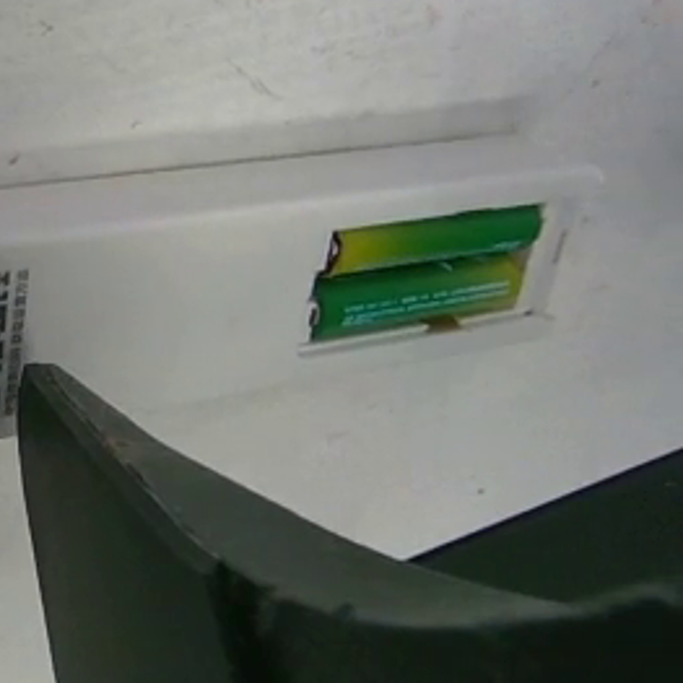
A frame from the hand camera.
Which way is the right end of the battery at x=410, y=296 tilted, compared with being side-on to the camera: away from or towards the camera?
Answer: away
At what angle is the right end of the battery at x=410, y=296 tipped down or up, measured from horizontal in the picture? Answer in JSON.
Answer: {"direction": "up", "degrees": 8}
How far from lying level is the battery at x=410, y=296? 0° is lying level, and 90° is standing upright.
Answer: 0 deg
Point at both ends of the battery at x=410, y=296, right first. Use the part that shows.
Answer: x=525, y=279 and x=304, y=311
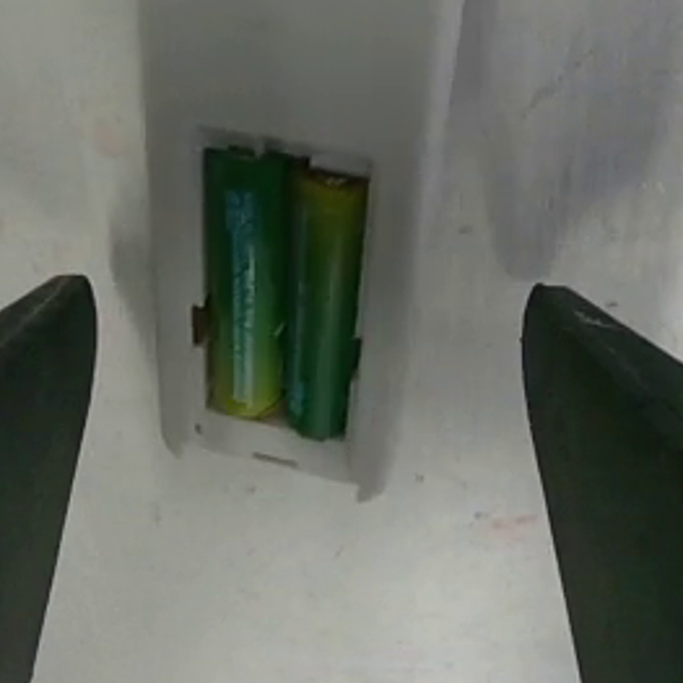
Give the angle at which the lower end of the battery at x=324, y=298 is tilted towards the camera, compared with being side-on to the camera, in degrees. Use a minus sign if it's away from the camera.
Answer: -41
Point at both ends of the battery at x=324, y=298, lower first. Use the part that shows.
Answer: x=317, y=436 and x=332, y=163
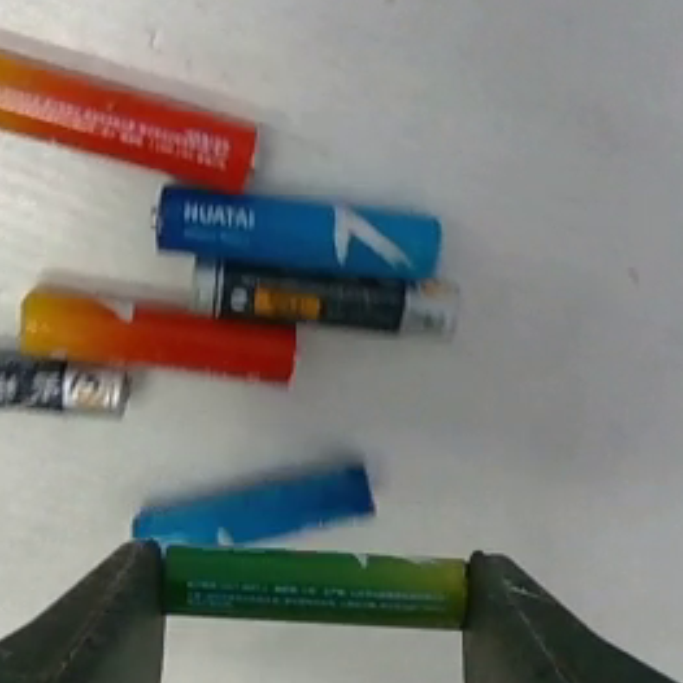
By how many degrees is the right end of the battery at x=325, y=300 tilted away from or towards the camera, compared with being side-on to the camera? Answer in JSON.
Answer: {"direction": "away", "degrees": 6}
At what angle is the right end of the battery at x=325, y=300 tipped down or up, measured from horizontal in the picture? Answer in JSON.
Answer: {"direction": "down", "degrees": 6}
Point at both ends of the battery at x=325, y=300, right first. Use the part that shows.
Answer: x=456, y=314 and x=194, y=286
